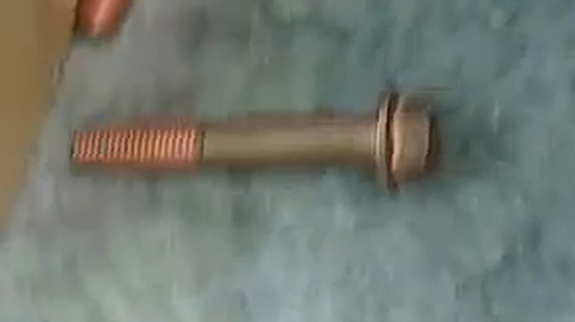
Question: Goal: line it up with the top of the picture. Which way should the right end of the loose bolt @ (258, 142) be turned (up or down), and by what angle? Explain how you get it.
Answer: Ends: right (437, 137); left (69, 148)
Result: Turn it down by 2°

